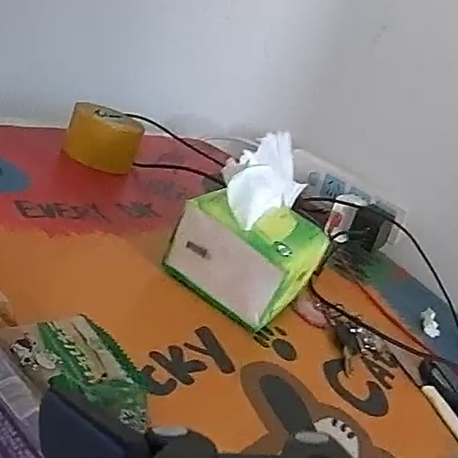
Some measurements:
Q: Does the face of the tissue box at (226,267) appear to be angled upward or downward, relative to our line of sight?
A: downward
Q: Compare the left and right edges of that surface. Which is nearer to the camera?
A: the right edge
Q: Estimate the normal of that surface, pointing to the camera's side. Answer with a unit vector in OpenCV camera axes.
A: x=-0.37, y=0.18, z=-0.91
